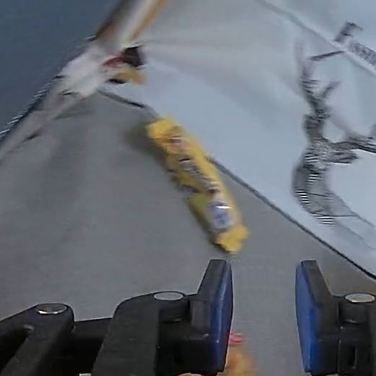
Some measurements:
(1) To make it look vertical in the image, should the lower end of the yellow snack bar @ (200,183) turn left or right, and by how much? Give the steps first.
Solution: Ends: lower (240,248); upper (160,116)
Result: turn it 31° left
